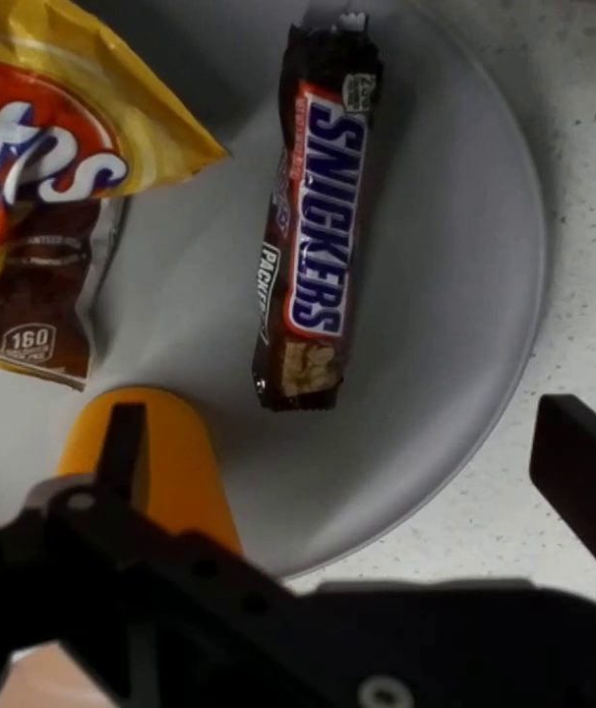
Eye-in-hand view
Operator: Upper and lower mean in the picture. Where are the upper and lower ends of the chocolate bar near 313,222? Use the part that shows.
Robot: 332,12 and 296,412
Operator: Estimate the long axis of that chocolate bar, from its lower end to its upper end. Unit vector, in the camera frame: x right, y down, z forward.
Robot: [0.08, -0.86, -0.51]
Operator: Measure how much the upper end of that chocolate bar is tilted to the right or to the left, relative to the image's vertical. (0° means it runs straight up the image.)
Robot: 5° right
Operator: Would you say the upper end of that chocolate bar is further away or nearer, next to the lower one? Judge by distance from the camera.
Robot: nearer
